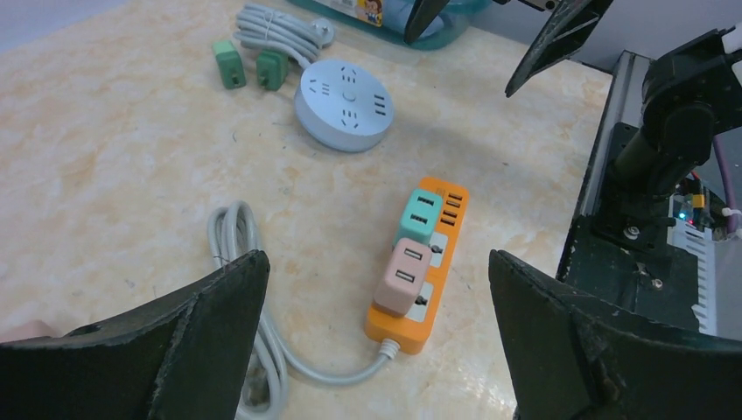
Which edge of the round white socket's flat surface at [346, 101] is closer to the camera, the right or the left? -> the left edge
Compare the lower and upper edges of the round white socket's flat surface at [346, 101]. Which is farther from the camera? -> the upper edge
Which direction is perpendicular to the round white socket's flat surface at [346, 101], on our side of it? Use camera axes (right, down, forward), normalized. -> [0.39, -0.47, -0.79]
